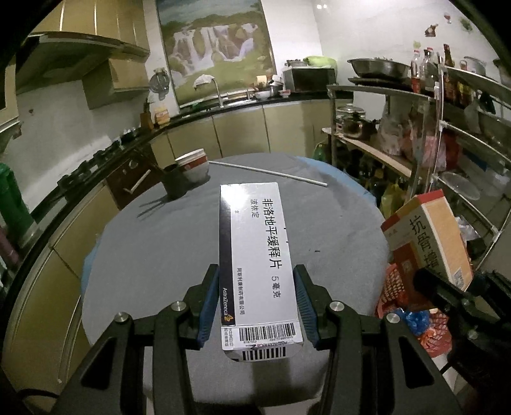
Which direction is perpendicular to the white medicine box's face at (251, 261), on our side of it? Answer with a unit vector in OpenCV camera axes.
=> [0.05, -0.58, -0.82]
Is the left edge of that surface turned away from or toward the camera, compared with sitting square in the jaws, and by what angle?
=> Toward the camera by 2 degrees.
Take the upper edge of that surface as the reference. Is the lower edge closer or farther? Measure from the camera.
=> Closer.
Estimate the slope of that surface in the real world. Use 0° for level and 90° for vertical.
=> 23 degrees.
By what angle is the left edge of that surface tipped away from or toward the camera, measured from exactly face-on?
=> Toward the camera by 2 degrees.
